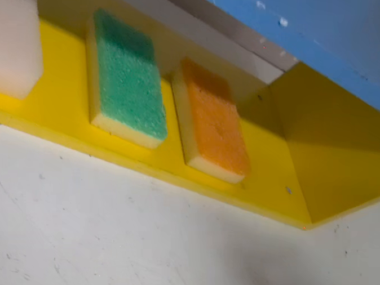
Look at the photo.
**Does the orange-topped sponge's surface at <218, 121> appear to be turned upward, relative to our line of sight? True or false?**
true

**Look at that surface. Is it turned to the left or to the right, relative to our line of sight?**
to the right

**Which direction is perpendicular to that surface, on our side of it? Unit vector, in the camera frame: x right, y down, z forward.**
(0.71, -0.52, -0.48)

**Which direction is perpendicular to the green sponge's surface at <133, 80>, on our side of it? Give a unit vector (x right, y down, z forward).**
(0.70, -0.52, -0.48)

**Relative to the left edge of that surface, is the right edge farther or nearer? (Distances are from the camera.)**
farther

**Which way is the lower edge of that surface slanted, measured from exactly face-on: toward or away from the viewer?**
toward the viewer

